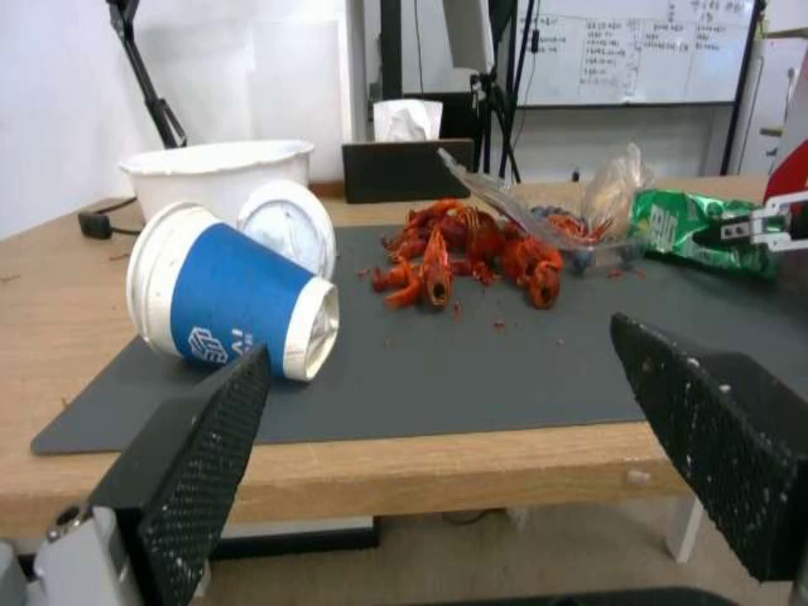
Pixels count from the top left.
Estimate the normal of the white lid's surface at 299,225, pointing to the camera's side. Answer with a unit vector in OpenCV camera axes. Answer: [0.18, 0.09, -0.98]
